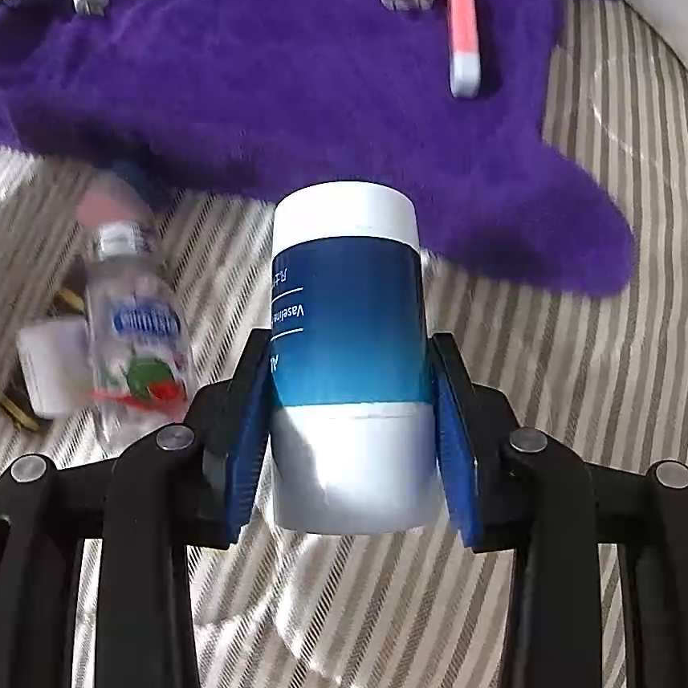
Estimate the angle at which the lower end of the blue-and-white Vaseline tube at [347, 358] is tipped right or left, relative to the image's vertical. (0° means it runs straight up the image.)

1° right

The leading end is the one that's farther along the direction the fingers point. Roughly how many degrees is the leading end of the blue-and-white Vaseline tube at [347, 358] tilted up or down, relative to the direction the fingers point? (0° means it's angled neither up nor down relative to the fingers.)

51° up

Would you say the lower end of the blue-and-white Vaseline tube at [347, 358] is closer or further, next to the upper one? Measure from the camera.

closer

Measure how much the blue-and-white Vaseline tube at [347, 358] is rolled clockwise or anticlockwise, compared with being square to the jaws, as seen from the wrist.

2° anticlockwise

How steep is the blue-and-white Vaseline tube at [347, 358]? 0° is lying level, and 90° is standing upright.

3°

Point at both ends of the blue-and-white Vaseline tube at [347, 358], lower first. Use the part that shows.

[351, 533] and [343, 181]

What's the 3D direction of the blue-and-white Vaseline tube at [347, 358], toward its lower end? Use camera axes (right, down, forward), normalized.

[0.02, 0.98, -0.18]

